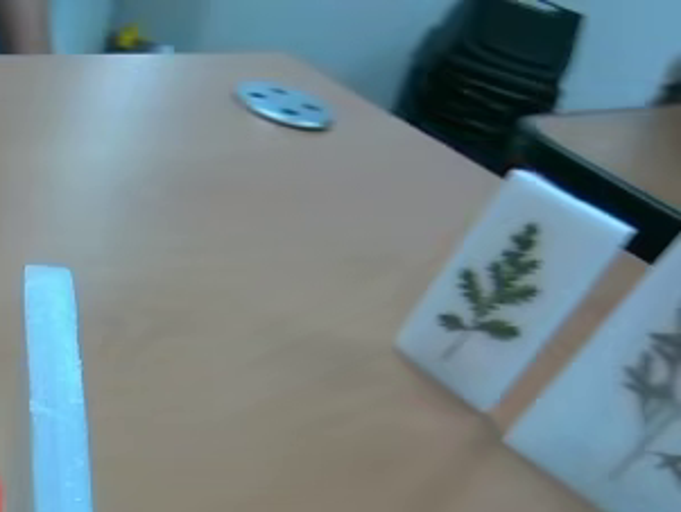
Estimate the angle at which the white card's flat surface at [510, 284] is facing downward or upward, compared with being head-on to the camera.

down by 7 deg

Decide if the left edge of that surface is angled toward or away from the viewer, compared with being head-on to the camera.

away

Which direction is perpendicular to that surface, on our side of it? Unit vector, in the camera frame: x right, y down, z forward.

x=-0.49, y=0.09, z=-0.87

